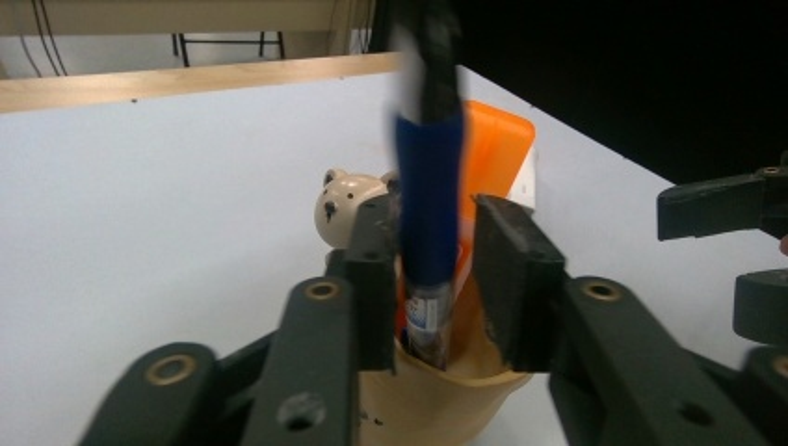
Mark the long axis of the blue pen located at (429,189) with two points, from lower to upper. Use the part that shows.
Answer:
(426,366) and (432,0)
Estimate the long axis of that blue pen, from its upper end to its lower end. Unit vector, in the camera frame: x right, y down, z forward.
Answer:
[0.03, 0.87, 0.50]
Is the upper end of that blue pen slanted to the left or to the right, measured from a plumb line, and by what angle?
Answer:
15° left
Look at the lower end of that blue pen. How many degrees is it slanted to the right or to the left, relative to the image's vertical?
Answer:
1° left
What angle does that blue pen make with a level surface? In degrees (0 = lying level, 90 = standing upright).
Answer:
73°
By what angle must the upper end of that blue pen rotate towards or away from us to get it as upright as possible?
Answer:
Turn it 7° towards us
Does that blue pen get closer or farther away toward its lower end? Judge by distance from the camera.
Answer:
Farther away
